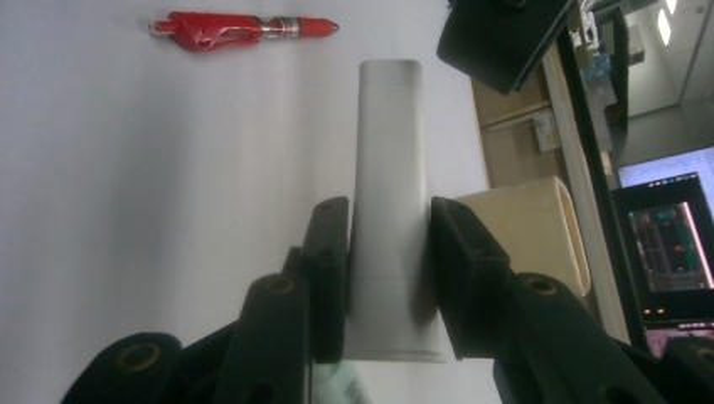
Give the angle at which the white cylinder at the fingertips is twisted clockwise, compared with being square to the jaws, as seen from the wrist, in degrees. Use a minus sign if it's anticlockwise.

2

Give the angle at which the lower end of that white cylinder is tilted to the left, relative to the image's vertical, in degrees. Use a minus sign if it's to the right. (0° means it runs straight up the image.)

0

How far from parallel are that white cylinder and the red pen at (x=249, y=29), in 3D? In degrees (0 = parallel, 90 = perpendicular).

49 deg

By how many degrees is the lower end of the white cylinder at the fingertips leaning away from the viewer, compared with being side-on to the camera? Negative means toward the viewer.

-21

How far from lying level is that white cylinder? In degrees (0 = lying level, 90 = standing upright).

2 deg

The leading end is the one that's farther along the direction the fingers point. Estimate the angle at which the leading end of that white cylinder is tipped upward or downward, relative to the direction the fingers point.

upward by 53 deg

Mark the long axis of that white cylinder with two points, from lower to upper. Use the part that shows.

(x=391, y=360) and (x=389, y=60)

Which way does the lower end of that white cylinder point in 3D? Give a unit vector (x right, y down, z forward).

x=-0.03, y=0.95, z=-0.33

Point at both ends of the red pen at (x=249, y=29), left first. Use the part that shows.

(x=152, y=34) and (x=337, y=26)

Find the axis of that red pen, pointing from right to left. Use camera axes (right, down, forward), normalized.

x=-0.44, y=0.40, z=-0.80

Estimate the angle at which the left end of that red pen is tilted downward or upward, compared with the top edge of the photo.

downward by 2 deg

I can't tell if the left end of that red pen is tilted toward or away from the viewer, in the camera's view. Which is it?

toward the viewer

